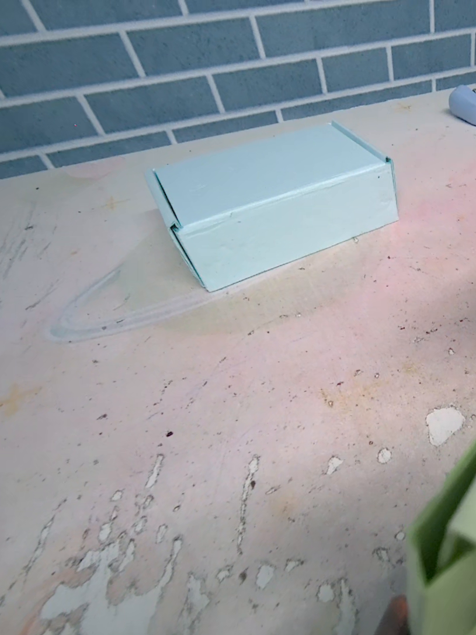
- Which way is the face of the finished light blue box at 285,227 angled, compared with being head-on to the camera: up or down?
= down
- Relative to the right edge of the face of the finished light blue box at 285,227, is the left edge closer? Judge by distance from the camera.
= yes
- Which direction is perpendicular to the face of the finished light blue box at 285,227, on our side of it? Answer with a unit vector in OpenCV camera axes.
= (0.20, 0.45, -0.87)
